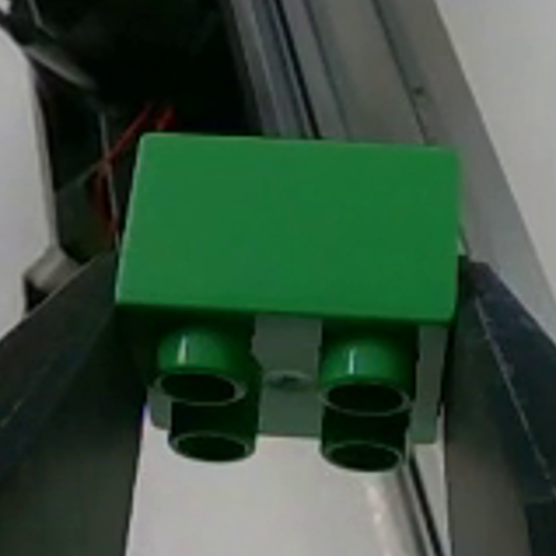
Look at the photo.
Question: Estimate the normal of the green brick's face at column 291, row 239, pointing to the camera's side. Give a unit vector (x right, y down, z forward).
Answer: [-0.02, -0.37, -0.93]

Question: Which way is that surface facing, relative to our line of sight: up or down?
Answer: up

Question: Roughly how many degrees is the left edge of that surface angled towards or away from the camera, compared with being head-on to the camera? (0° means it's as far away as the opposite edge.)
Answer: away from the camera by 1 deg

